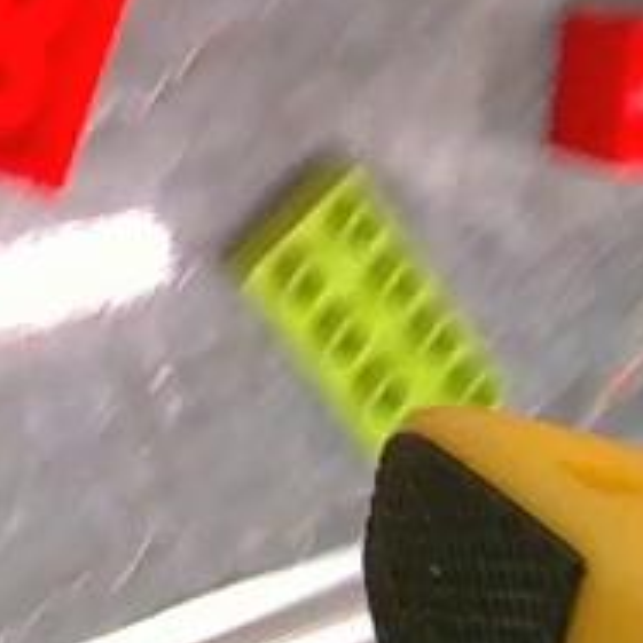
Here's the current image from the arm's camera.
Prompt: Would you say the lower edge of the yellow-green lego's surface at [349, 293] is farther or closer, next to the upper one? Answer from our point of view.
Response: farther

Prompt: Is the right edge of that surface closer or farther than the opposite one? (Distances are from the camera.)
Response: farther

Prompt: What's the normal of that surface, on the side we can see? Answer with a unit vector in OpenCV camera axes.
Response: (0.54, 0.29, -0.79)

